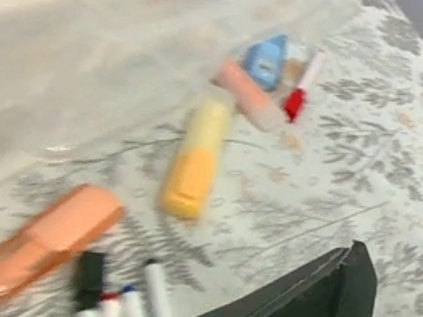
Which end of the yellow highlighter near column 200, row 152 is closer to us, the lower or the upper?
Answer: Lower.
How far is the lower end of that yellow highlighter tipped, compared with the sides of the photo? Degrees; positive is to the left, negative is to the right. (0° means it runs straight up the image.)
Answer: 18
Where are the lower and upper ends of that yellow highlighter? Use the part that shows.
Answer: column 179, row 216 and column 220, row 90
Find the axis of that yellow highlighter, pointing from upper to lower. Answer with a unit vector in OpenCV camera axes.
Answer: (-0.18, 0.64, -0.75)
